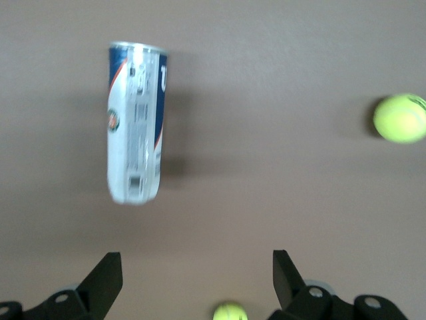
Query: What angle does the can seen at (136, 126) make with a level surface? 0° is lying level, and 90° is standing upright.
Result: 1 degree.
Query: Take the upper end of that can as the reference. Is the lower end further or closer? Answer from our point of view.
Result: Further.
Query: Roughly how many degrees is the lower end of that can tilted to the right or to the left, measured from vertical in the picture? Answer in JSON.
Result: {"direction": "left", "degrees": 3}
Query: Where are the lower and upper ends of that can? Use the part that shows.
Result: (132, 204) and (141, 43)
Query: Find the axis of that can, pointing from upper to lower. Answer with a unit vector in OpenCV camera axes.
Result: (-0.14, 0.95, 0.29)
